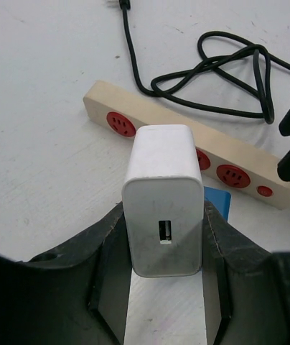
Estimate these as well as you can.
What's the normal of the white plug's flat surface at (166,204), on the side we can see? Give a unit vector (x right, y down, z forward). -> [-0.06, 0.40, -0.92]
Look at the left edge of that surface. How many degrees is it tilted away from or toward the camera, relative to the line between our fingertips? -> 4° toward the camera.
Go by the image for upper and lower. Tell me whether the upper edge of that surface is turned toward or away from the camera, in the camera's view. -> Toward the camera.
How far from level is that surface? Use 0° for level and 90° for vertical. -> 53°.
